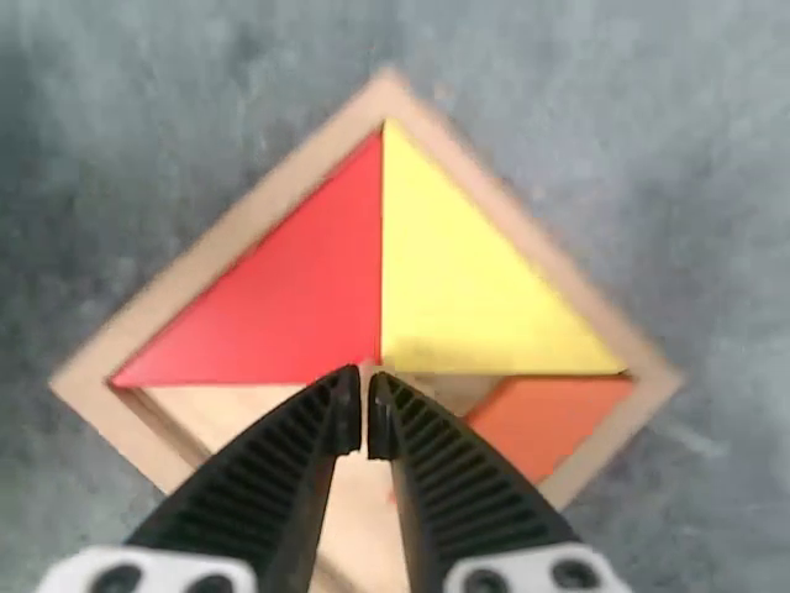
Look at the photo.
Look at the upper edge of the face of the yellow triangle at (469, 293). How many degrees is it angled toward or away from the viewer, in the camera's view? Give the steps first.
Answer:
Normal (right, down, forward): (0.09, -0.01, -1.00)
Result: 1 degree away
